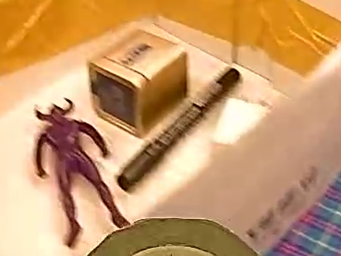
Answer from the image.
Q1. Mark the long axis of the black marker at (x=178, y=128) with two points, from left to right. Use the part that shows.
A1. (x=119, y=186) and (x=237, y=70)

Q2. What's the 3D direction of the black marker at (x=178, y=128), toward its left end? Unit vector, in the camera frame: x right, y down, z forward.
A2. [-0.58, 0.56, -0.60]

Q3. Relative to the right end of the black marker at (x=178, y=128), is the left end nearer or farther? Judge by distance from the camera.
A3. Nearer

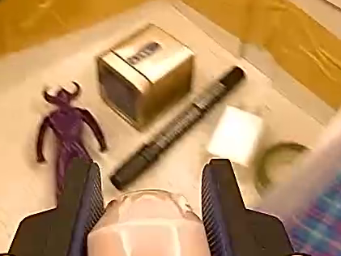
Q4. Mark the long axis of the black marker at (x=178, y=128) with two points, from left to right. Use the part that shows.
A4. (x=113, y=186) and (x=241, y=68)

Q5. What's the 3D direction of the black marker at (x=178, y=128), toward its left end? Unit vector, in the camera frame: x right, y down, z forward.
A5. [-0.65, 0.59, -0.48]

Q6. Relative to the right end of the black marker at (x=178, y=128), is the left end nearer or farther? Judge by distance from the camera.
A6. Nearer

